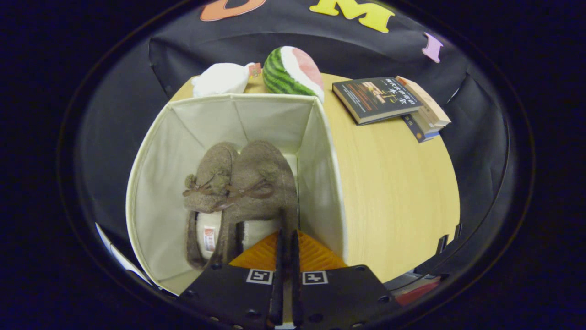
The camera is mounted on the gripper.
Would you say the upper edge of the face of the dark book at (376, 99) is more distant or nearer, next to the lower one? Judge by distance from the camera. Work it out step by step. Normal (right, down, forward): x=-0.21, y=-0.26, z=-0.94
Result: More distant.
